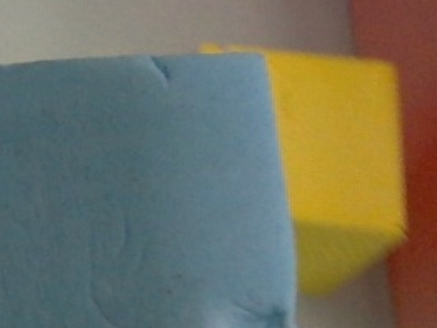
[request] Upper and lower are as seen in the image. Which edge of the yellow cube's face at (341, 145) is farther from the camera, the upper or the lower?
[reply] upper
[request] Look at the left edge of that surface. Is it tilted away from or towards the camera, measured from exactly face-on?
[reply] towards
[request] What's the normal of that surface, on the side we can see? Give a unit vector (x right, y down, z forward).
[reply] [0.20, -0.46, -0.86]
